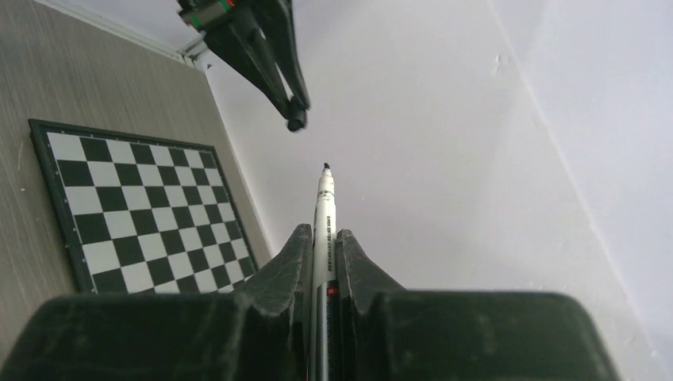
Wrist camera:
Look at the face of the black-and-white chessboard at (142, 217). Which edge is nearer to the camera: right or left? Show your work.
Normal (right, down, forward): (0.86, -0.40, -0.32)
Result: Left.

